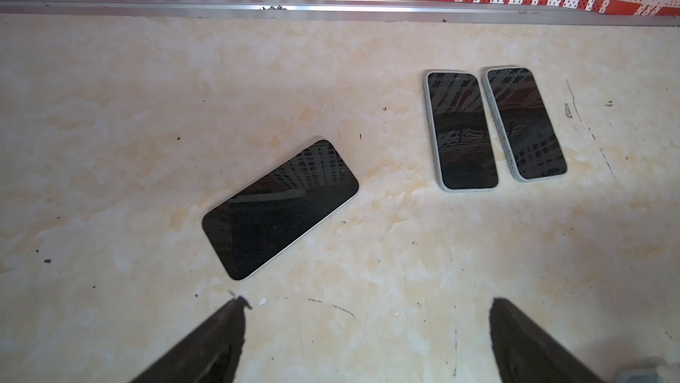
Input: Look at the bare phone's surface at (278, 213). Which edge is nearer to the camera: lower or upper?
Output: lower
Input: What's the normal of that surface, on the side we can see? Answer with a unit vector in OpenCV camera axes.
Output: x=0.03, y=-0.23, z=-0.97
